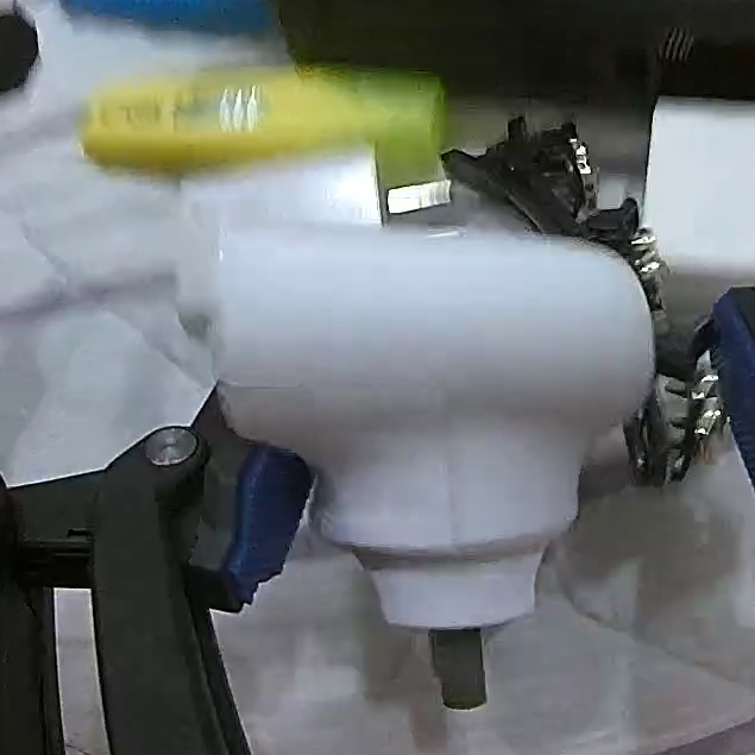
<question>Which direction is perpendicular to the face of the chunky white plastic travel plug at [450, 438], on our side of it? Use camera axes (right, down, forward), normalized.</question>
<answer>x=0.10, y=0.25, z=-0.96</answer>
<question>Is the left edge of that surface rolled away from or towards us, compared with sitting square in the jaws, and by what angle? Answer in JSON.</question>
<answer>{"direction": "towards", "degrees": 17}</answer>
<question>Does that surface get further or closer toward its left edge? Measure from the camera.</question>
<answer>Closer</answer>
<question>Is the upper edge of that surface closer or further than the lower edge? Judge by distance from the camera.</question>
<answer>Closer</answer>
